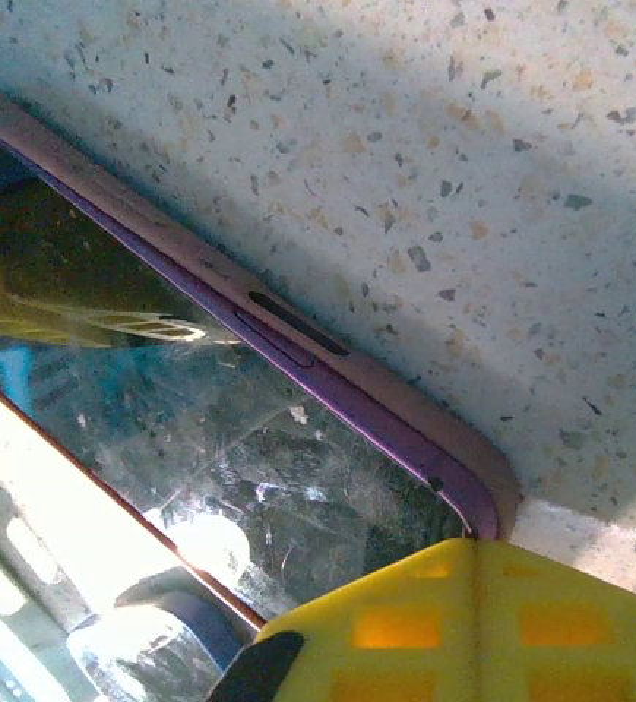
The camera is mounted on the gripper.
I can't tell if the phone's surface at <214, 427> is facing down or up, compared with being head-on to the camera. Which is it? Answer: down
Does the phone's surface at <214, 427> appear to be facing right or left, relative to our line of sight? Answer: left
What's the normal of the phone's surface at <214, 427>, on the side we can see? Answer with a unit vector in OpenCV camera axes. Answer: x=-0.59, y=0.24, z=-0.77
